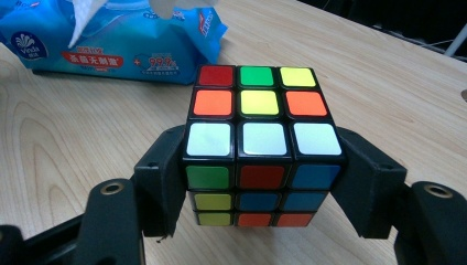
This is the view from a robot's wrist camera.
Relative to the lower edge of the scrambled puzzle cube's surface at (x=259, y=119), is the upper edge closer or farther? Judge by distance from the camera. Farther.
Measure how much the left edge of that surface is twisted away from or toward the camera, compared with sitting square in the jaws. 2 degrees toward.
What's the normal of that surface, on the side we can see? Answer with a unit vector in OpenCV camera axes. (0.04, -0.61, -0.79)
